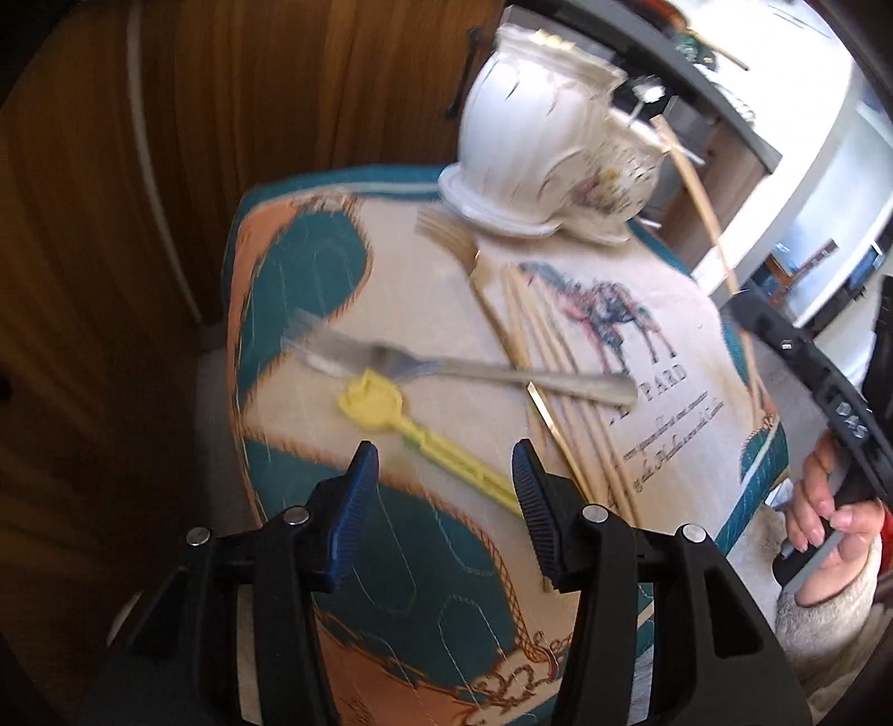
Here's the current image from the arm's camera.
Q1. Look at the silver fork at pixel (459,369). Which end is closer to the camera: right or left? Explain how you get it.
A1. Ends: left (280,346); right (638,391)
Axis, right to left (right, down, forward): [-0.97, -0.12, -0.22]
Result: left

